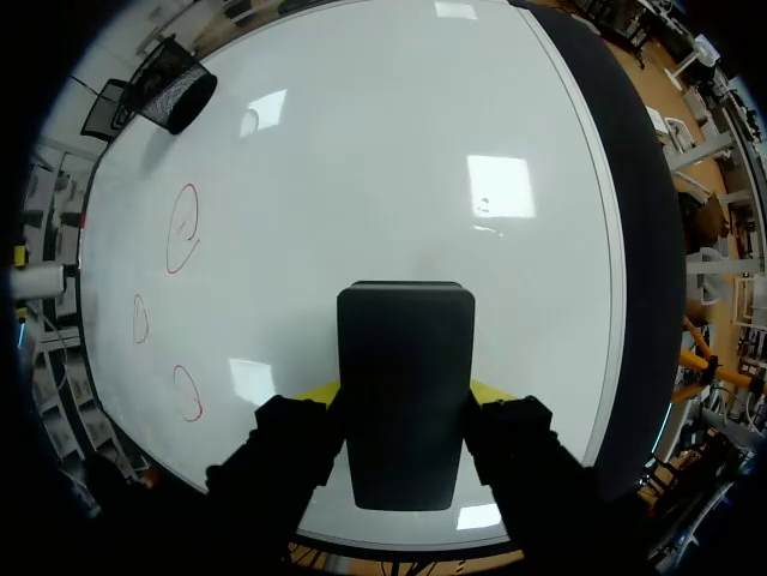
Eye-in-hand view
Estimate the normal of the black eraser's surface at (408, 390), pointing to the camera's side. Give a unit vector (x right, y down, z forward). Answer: (-0.06, 0.01, -1.00)
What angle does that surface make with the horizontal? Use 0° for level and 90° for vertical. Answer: 5 deg
